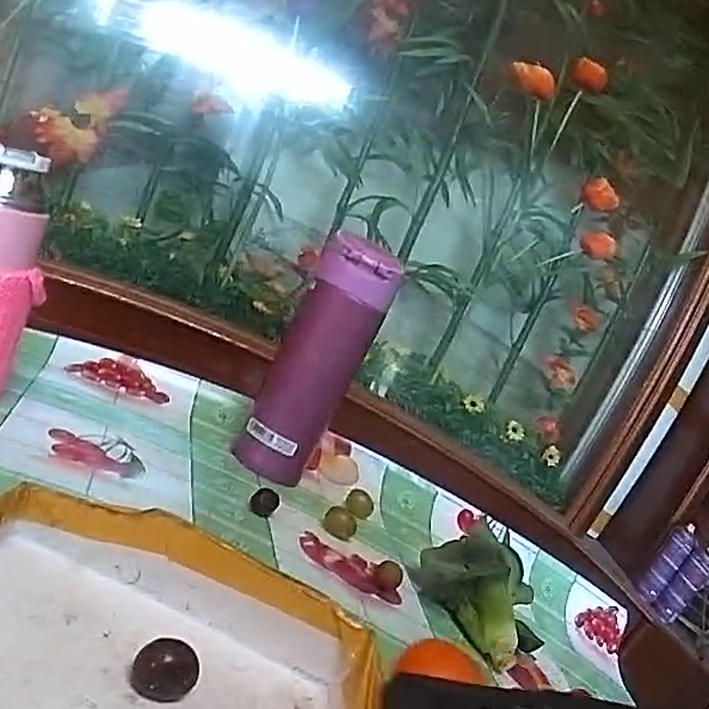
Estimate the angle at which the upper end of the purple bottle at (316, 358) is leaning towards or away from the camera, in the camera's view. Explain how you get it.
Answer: Ends: upper (368, 241); lower (260, 477)
Axis, lower to upper (right, down, forward): x=0.45, y=-0.89, z=-0.08
Result: Towards the camera by 7°.
